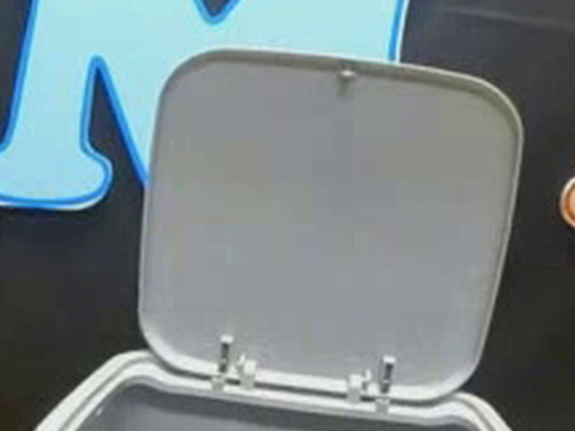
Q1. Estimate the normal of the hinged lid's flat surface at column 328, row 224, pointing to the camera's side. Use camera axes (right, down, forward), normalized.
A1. x=-0.04, y=0.15, z=-0.99

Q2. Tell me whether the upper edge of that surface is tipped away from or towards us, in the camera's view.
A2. towards

